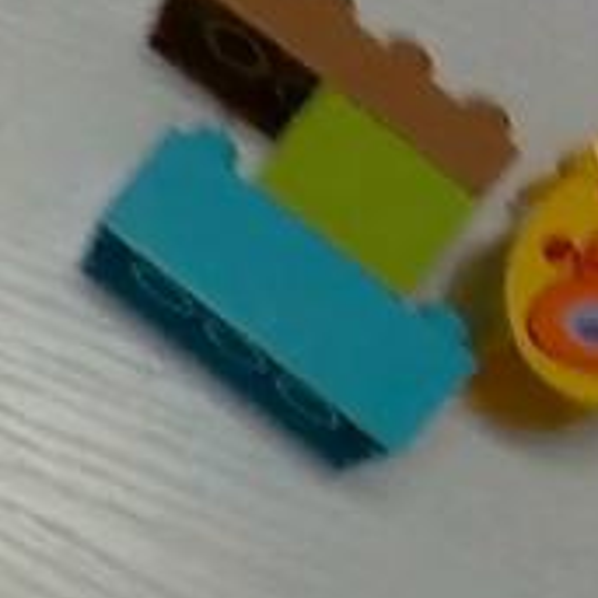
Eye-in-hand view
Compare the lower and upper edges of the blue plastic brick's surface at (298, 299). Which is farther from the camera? Upper.
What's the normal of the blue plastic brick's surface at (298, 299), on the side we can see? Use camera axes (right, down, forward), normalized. (0.22, -0.18, -0.96)
